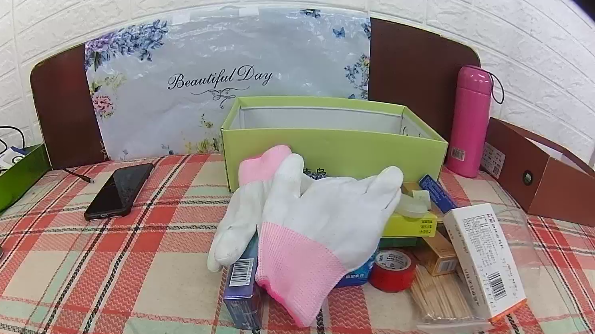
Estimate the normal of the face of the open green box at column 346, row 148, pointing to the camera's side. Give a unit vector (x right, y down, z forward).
x=0.06, y=0.47, z=-0.88
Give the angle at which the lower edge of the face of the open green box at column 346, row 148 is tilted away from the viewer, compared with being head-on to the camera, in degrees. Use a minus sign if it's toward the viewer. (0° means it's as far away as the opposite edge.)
25
